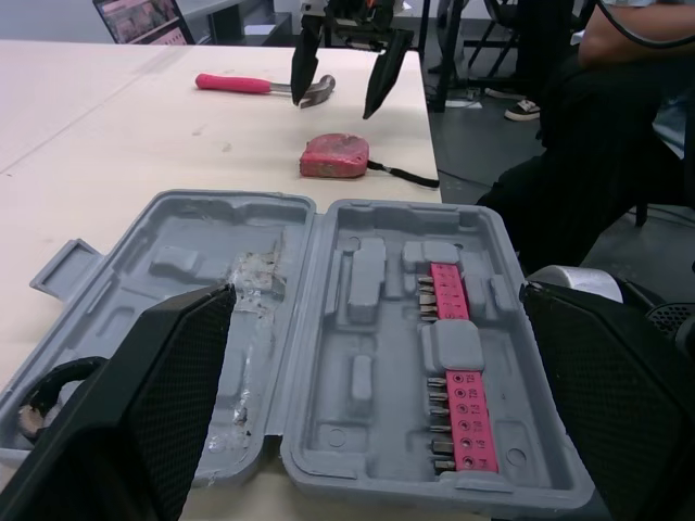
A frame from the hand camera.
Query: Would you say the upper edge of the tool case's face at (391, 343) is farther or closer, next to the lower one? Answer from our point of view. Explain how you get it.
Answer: Normal (right, down, forward): (0.00, -0.77, -0.64)
Result: farther
